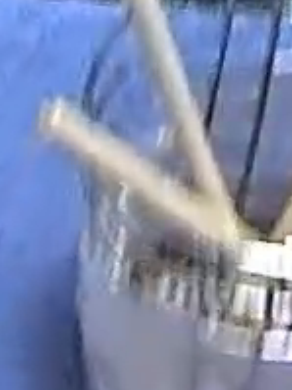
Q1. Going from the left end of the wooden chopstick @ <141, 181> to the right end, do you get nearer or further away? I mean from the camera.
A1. Further away

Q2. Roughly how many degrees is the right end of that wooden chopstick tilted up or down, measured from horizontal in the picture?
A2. Down by 35°

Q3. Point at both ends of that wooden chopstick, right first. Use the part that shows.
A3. <243, 249> and <41, 108>

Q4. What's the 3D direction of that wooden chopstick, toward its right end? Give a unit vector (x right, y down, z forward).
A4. (0.60, 0.45, 0.67)

